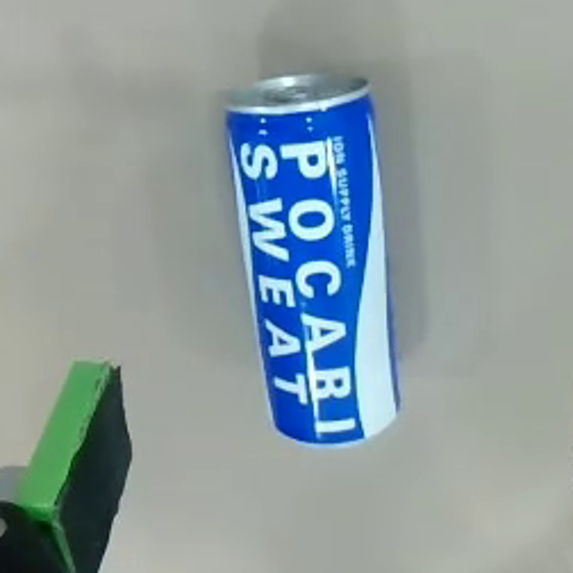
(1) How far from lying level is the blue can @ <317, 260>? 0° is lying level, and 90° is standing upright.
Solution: 1 deg
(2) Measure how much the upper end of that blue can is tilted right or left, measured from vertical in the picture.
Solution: Left by 5 deg
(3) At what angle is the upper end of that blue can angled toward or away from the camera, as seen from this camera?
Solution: Toward the camera by 24 deg
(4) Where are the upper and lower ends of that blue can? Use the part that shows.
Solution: <299, 75> and <334, 444>
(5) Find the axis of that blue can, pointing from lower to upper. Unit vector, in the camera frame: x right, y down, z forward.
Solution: x=-0.10, y=-0.91, z=-0.41
